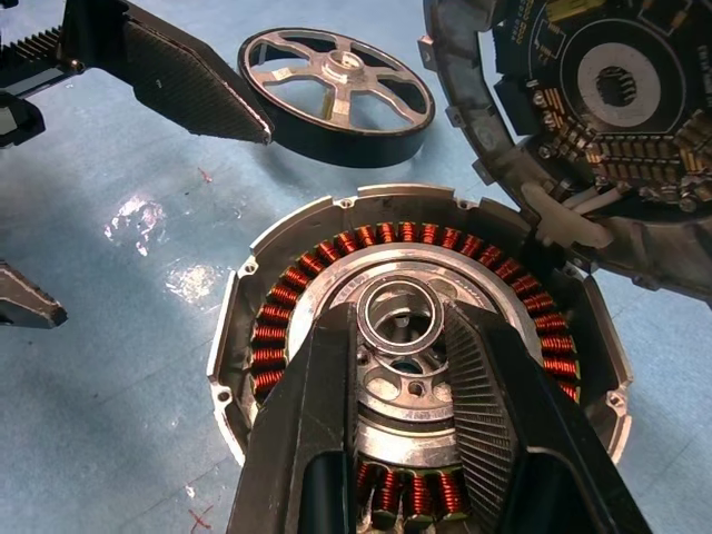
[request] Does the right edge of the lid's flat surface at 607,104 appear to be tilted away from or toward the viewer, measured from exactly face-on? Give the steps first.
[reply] Normal (right, down, forward): [-0.80, 0.58, -0.17]
Result: Toward the viewer.
